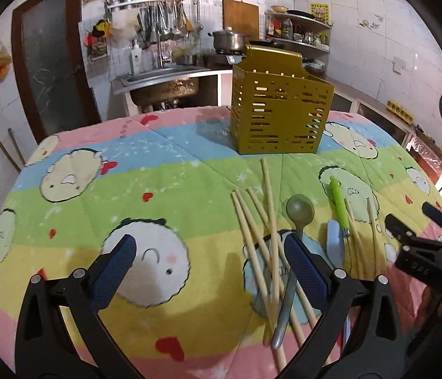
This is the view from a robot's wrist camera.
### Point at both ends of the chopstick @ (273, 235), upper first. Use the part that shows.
(264, 156) and (275, 314)

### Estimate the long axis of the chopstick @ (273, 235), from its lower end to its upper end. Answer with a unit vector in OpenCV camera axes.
(0.09, -0.71, 0.69)

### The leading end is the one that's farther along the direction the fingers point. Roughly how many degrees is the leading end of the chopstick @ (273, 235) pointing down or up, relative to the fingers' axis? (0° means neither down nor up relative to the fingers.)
30 degrees up

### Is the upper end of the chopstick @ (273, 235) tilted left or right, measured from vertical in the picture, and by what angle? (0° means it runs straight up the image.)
4 degrees left

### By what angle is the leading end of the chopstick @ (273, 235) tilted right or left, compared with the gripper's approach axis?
9 degrees right

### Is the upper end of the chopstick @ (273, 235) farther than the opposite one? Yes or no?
yes

